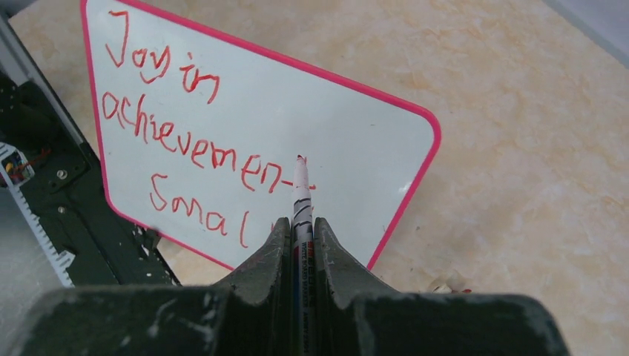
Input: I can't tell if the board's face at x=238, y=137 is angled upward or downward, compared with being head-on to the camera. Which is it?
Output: Down
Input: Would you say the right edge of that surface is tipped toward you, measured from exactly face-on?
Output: Yes
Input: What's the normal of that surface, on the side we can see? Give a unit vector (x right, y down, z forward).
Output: [-0.32, 0.47, -0.82]
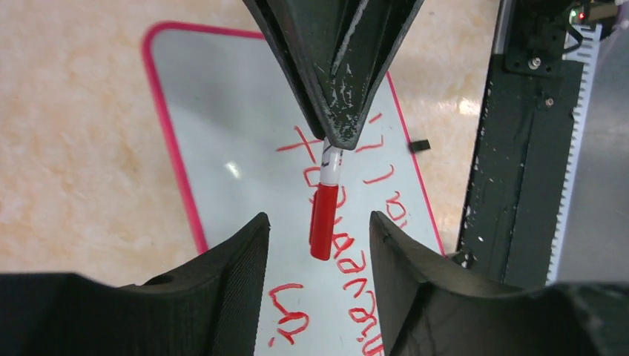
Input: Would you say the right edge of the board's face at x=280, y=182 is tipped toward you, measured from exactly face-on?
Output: No
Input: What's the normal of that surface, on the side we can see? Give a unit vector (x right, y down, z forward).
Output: [0.65, -0.21, -0.73]
